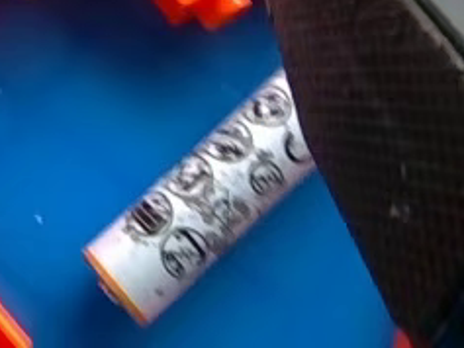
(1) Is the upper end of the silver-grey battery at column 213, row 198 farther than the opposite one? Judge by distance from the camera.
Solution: yes
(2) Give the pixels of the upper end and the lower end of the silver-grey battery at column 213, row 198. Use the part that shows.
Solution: column 313, row 97 and column 113, row 298
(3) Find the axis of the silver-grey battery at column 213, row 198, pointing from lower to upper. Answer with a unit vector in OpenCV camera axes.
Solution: (0.69, -0.70, 0.19)
